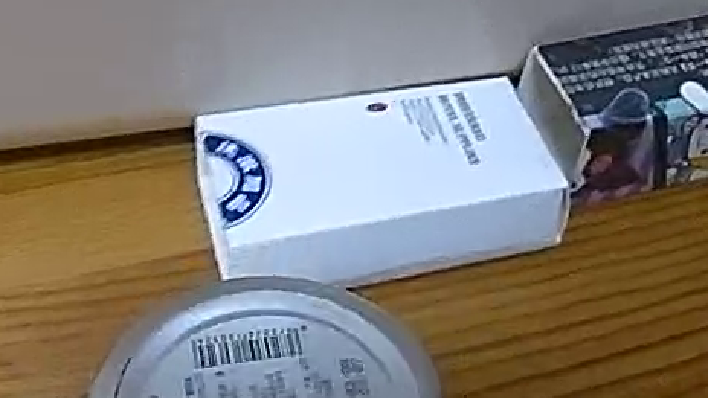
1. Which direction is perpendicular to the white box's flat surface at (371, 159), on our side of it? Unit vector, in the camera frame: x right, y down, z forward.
(0.06, -0.65, -0.76)
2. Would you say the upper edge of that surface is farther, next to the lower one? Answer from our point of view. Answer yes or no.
yes
